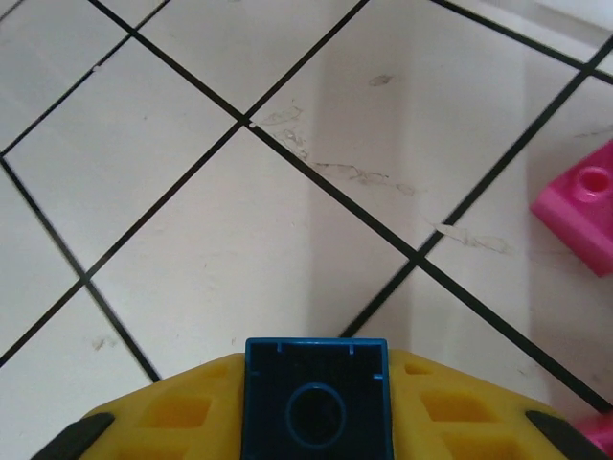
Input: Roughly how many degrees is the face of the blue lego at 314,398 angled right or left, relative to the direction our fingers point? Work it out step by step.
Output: Normal (right, down, forward): x=-0.09, y=-0.27, z=-0.96
Fingers: x=0.00, y=-0.44, z=0.90
Result: left by 6°
